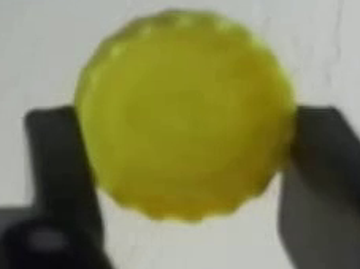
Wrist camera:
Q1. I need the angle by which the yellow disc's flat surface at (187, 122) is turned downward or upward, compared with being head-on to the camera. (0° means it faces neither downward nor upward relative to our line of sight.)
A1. downward by 5 deg

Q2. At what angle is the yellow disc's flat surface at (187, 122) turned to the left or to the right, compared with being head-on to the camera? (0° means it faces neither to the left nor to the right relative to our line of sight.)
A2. to the right by 4 deg

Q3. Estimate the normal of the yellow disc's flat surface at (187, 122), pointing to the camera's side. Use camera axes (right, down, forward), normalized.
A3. (0.06, 0.10, -0.99)

